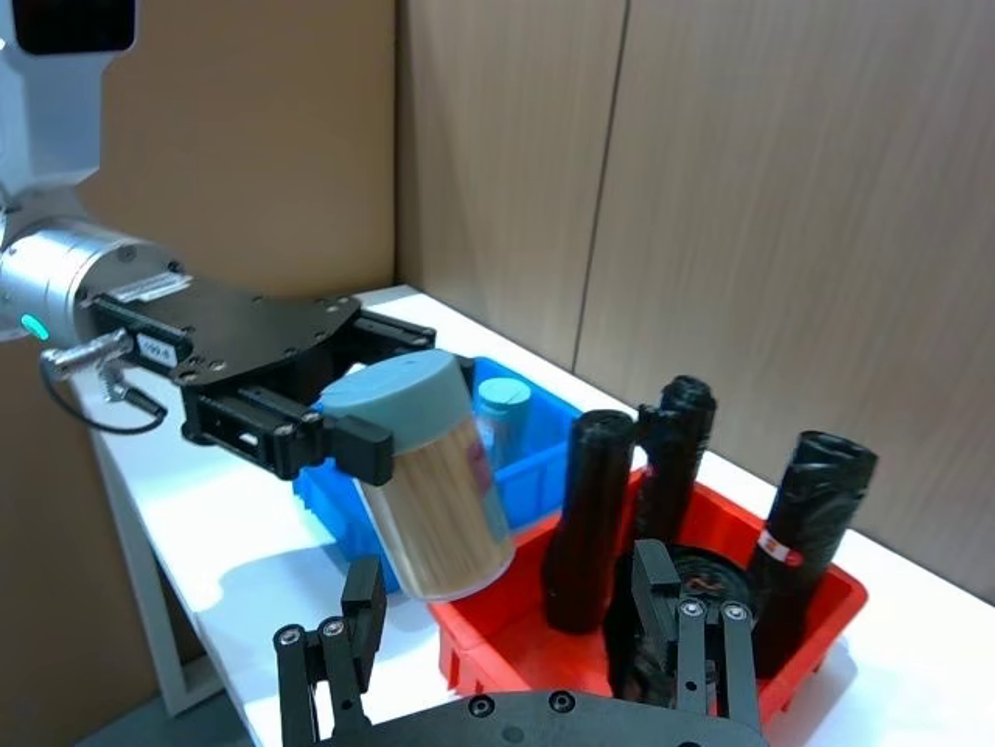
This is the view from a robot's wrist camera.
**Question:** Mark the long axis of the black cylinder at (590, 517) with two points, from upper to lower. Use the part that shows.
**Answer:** (607, 409) and (571, 632)

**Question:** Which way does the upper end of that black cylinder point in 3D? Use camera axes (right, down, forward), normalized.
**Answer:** x=0.06, y=-0.90, z=-0.43

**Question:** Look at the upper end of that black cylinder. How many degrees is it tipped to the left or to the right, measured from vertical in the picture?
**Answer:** Right by 9 deg

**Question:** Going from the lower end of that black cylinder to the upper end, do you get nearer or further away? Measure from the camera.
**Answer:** Nearer

